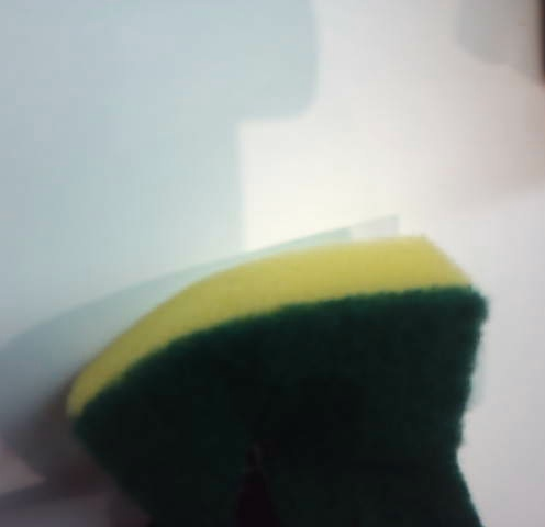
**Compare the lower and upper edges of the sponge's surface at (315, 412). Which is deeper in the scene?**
the lower edge

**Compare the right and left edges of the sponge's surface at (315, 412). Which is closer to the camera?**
the left edge

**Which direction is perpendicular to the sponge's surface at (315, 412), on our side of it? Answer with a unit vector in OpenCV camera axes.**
x=0.37, y=0.16, z=-0.92

